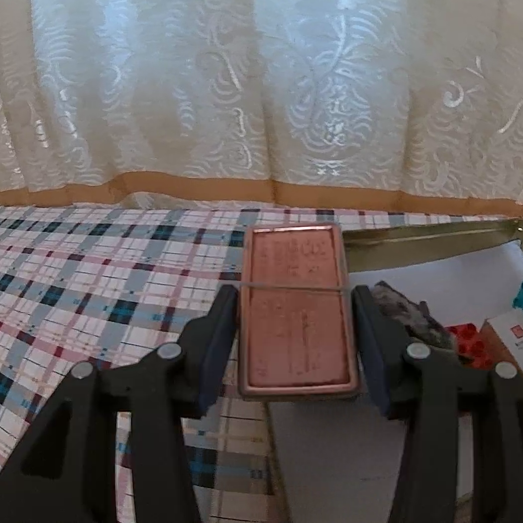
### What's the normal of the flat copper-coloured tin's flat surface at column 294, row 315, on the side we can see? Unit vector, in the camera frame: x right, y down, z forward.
(-0.14, -0.55, -0.82)

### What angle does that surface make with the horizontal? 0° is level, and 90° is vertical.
16°

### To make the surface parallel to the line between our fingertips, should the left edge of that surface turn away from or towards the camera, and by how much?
turn it towards the camera by 4°

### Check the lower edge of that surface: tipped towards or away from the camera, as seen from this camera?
towards the camera

